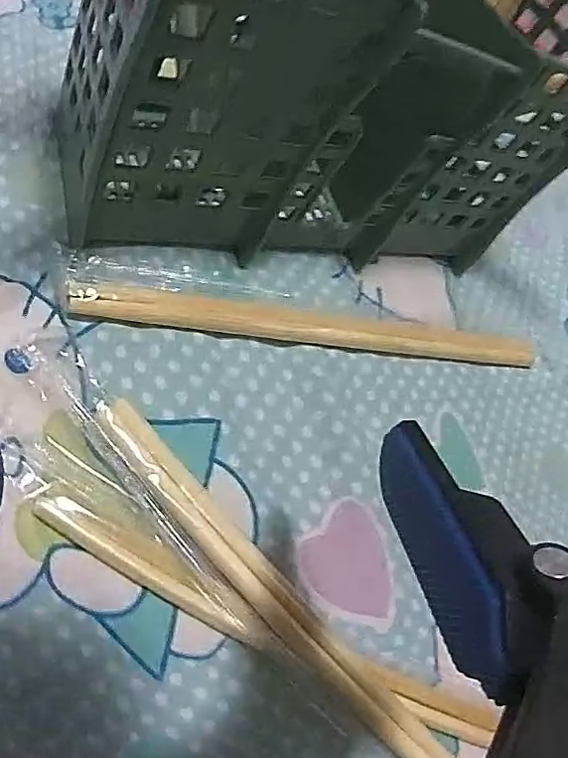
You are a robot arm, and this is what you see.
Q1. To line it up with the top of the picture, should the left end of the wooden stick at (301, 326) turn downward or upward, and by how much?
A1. Turn it 7 deg down

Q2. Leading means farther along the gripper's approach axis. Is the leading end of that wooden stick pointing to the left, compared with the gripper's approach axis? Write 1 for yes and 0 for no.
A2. 0

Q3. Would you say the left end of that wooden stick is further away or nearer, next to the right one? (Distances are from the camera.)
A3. Nearer

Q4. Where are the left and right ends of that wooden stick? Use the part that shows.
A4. (66, 295) and (535, 354)

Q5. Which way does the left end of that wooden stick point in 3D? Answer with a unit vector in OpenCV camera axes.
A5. (-0.87, -0.08, -0.49)

